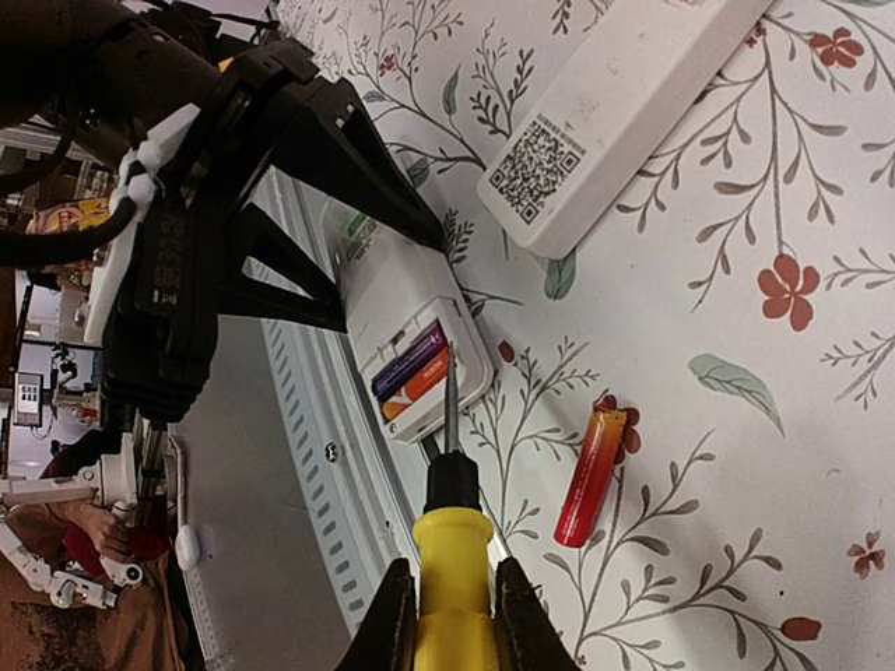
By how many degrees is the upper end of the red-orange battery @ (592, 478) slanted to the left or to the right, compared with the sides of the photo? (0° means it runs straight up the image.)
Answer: to the right by 17°
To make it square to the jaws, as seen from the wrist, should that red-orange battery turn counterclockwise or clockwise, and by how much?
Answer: turn it counterclockwise by 15°
